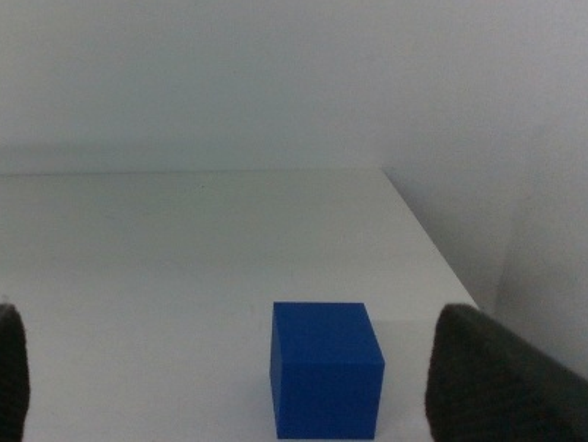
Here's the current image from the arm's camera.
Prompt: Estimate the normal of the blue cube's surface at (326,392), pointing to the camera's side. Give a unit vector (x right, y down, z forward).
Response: [0.08, 0.48, -0.87]

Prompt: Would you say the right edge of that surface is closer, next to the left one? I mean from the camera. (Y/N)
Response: N

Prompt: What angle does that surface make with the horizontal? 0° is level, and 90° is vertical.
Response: 89°

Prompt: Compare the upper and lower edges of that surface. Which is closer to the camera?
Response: the upper edge

